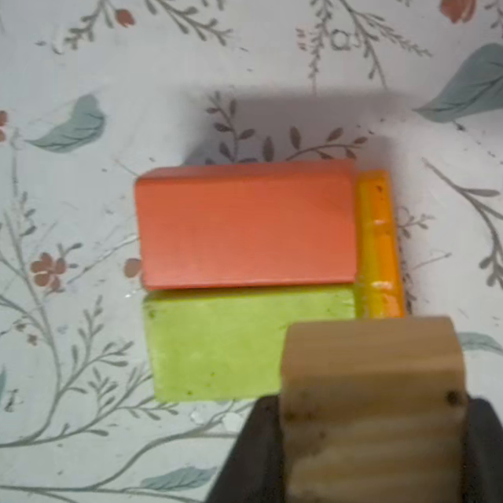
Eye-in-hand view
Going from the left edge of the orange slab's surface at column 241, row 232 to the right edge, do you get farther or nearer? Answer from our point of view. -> Nearer
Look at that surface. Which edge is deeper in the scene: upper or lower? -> Lower
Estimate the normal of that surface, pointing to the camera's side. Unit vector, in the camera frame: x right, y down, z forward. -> (-0.26, 0.34, -0.90)
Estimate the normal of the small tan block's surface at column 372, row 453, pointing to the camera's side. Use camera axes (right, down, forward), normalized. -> (-0.18, 0.42, -0.89)
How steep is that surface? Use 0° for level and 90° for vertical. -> 7 deg
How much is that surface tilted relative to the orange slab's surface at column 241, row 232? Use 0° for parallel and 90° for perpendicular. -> 7 deg
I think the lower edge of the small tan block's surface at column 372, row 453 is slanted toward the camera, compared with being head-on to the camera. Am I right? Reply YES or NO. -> NO
